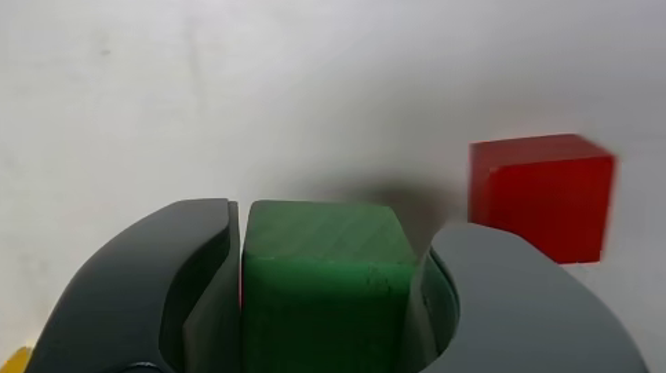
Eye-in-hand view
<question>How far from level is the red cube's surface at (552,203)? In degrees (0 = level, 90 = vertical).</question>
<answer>2°</answer>
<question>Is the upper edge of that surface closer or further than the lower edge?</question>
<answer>Closer</answer>
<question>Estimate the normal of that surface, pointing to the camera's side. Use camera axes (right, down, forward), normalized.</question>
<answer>(-0.02, 0.25, -0.97)</answer>
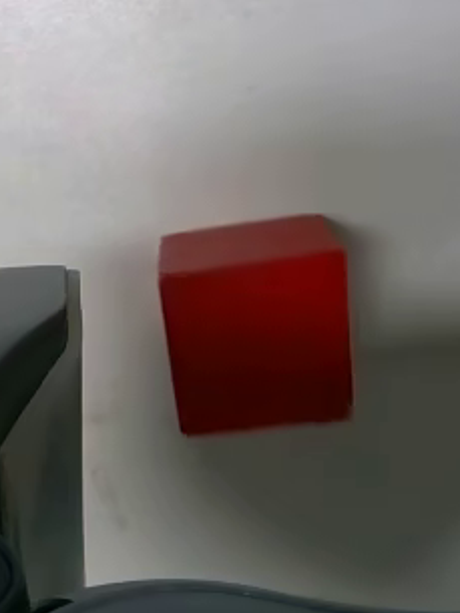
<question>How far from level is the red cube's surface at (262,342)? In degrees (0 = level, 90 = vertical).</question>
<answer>1°</answer>
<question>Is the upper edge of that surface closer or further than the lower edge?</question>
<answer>Closer</answer>
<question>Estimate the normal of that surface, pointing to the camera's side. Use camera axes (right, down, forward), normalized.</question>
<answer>(0.10, 0.32, -0.94)</answer>
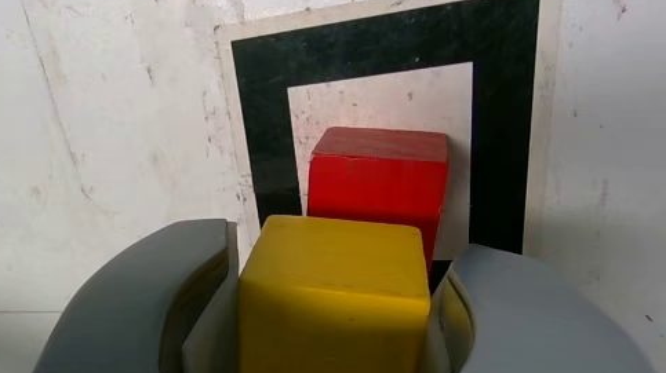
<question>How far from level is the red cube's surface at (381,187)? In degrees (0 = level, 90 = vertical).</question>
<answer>18°</answer>
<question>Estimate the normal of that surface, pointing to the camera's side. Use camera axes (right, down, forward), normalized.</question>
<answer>(-0.16, -0.02, -0.99)</answer>
